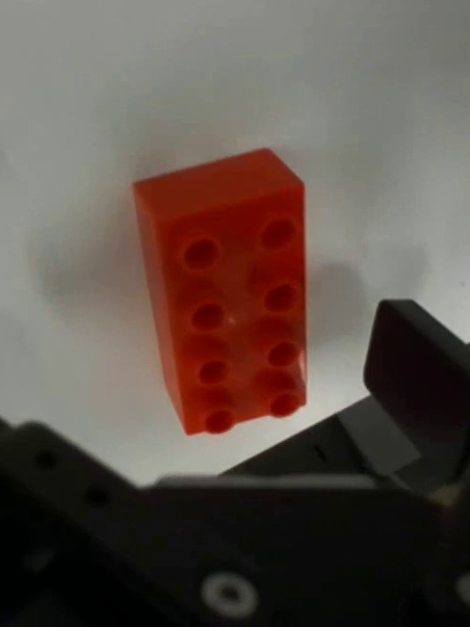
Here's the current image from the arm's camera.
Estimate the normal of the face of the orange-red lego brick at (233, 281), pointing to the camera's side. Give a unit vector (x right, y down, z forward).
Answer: [0.30, 0.54, -0.79]
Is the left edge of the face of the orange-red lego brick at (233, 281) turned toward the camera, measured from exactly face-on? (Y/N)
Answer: Y
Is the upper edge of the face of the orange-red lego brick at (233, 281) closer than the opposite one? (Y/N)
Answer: Y
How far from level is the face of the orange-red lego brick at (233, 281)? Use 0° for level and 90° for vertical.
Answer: 1°
